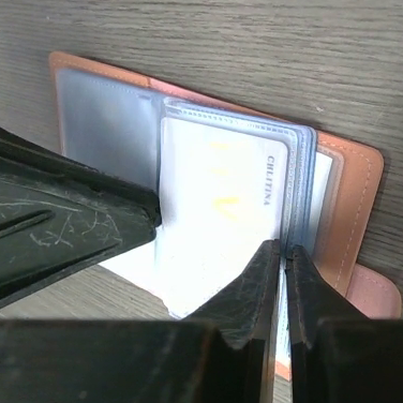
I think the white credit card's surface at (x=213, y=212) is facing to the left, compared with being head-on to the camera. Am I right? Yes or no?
yes

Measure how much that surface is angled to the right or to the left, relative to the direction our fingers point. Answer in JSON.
{"direction": "left", "degrees": 31}

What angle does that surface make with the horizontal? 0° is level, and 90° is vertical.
3°

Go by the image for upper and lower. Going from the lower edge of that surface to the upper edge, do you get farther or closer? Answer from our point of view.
closer

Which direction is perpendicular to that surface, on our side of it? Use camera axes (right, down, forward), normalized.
x=-0.63, y=0.30, z=-0.72

